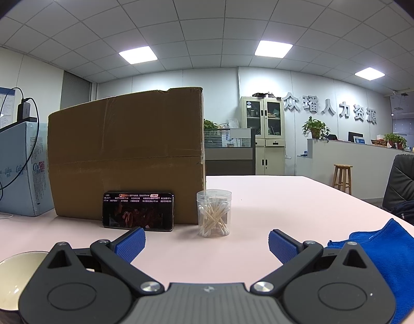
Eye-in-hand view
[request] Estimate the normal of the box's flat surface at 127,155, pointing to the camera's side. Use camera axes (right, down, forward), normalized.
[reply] [-0.02, 0.08, -1.00]
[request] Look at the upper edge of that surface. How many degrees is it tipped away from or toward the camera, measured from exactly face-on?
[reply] 3° toward.
